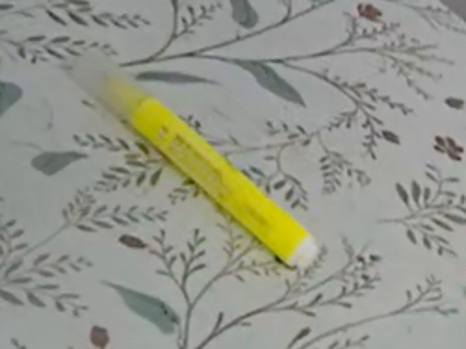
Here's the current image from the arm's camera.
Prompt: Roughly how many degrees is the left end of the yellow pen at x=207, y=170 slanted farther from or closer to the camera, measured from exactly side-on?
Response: farther by 30°

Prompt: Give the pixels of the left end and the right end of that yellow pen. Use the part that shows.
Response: x=94, y=70 and x=314, y=264

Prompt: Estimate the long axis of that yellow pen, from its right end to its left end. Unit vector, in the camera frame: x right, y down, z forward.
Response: [-0.66, -0.58, 0.48]

